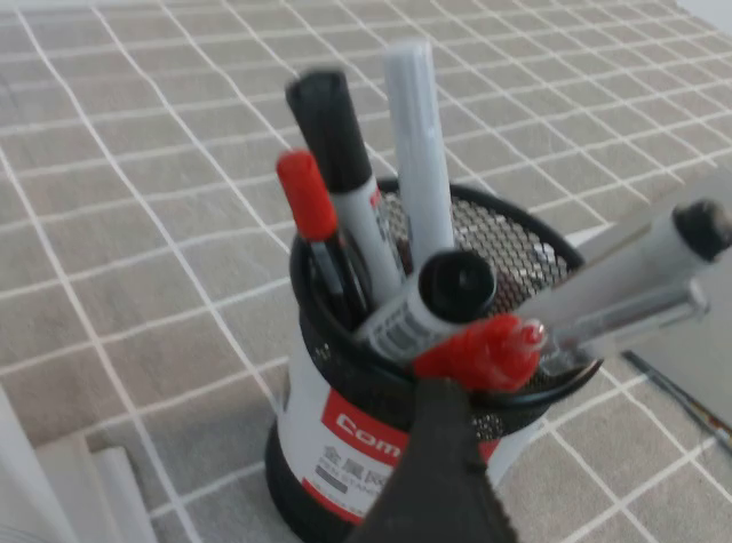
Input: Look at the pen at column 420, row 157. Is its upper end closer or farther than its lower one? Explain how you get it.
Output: Ends: upper column 403, row 41; lower column 436, row 266
Axis, lower to upper (right, down, forward): x=-0.18, y=-0.87, z=-0.46
Result: Closer
